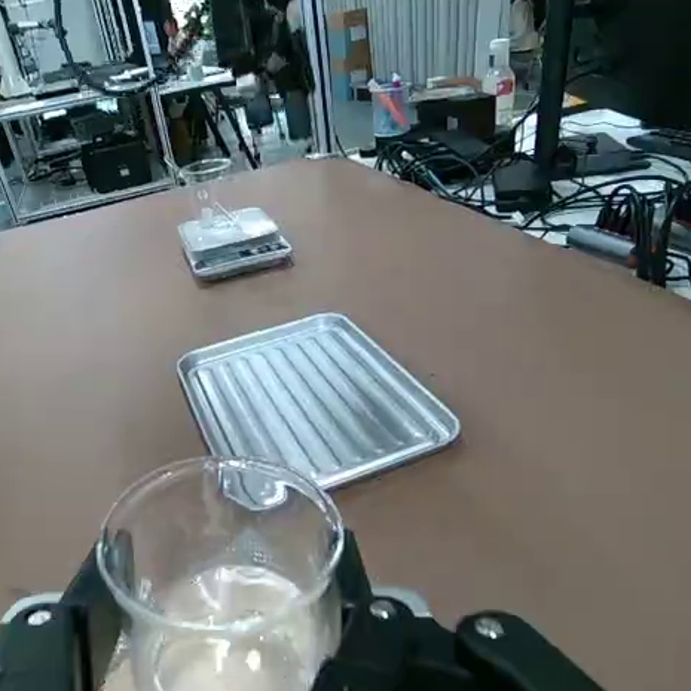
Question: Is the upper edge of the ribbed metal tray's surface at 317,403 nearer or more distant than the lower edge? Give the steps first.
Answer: Normal (right, down, forward): [-0.09, -0.85, -0.52]
Result: More distant

